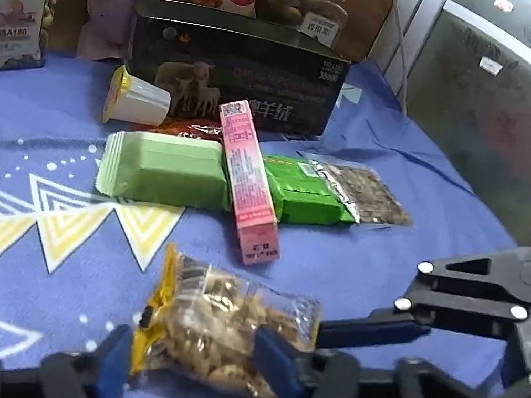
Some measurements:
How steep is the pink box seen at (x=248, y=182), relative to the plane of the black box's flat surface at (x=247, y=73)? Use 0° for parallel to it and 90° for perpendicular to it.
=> 74°
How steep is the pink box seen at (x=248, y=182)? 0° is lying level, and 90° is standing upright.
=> 11°
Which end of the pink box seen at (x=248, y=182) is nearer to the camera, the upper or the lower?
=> lower
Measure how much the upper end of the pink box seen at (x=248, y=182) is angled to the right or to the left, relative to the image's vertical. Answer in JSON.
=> {"direction": "left", "degrees": 11}
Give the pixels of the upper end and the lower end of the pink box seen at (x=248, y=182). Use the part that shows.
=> (x=232, y=102) and (x=263, y=262)
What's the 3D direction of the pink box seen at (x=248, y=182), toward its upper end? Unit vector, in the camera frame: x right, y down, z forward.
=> x=-0.16, y=-0.77, z=0.62
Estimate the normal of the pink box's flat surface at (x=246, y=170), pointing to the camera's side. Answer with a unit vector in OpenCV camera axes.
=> x=-0.02, y=-0.64, z=-0.76
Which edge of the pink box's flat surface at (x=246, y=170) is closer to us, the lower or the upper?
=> lower
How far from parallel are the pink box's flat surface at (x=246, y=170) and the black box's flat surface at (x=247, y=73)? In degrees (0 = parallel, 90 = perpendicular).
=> 82°
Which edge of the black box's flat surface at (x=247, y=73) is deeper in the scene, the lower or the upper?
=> lower
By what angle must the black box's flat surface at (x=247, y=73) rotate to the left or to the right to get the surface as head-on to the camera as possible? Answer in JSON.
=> {"turn": "left", "degrees": 21}
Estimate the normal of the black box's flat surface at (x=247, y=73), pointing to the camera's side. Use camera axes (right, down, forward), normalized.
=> x=0.36, y=0.61, z=-0.71
